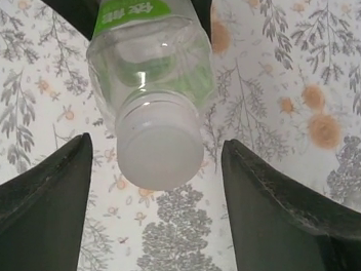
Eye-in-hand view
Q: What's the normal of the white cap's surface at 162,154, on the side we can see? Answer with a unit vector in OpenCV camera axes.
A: [0.08, 0.53, -0.84]
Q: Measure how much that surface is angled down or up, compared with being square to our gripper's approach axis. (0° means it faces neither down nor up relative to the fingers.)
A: 23° up
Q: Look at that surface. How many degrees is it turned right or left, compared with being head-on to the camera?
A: 3° right
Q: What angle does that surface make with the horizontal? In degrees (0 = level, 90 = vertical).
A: 45°
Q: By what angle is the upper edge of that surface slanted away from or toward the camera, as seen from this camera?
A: 35° toward
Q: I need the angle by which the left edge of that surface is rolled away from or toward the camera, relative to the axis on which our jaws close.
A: 2° toward
